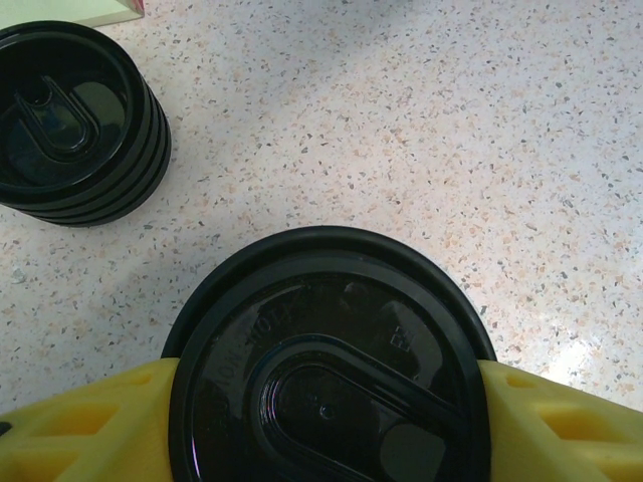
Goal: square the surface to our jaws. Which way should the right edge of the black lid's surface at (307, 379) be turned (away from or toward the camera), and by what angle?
turn it toward the camera by 3°
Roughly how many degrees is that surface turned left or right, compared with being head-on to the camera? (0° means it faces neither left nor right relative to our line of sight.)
0°
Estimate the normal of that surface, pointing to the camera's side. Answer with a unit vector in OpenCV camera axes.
[0.03, -0.24, -0.97]
